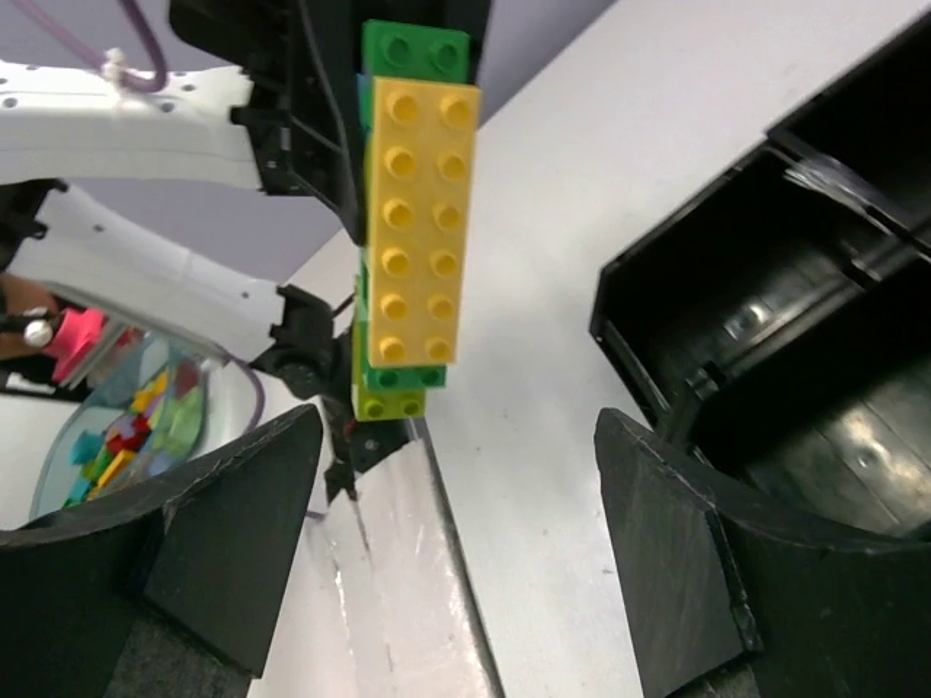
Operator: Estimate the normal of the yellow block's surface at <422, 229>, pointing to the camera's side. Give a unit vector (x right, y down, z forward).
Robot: x=0.24, y=0.36, z=-0.90
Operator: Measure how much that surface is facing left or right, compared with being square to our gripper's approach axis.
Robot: Right by 18 degrees.
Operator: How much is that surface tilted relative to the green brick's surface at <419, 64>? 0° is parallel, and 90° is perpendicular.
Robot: 12 degrees.
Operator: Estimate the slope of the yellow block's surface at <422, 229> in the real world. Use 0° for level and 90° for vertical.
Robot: 72 degrees.
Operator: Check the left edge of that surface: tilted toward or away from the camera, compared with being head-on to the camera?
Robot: Toward.
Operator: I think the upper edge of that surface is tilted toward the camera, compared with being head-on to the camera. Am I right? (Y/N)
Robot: Y
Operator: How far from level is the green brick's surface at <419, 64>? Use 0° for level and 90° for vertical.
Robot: 76 degrees.
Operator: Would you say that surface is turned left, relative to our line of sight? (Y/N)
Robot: N
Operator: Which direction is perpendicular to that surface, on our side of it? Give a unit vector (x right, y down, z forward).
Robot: x=0.42, y=0.24, z=-0.88
